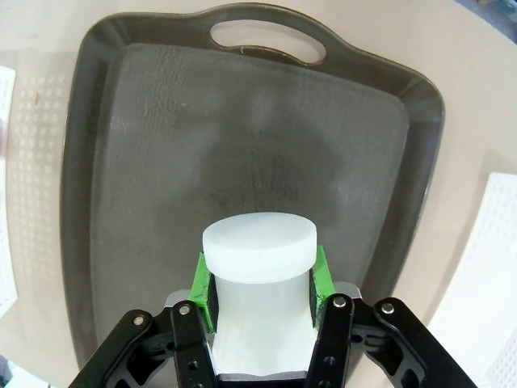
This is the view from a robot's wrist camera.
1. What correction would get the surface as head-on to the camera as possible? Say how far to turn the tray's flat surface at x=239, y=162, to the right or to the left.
turn it 4 degrees to the right
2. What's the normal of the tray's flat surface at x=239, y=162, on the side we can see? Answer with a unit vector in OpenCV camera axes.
x=0.00, y=0.22, z=-0.97
